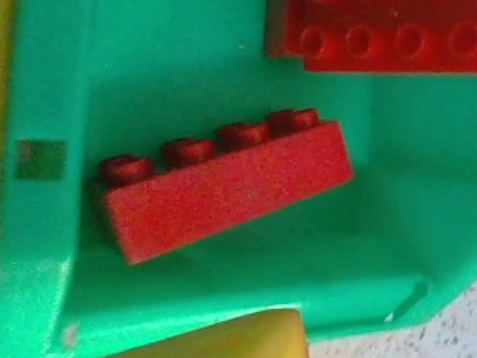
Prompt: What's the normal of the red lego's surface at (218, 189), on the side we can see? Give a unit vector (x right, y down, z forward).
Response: (0.33, 0.09, -0.94)

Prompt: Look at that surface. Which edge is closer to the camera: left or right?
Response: The left edge

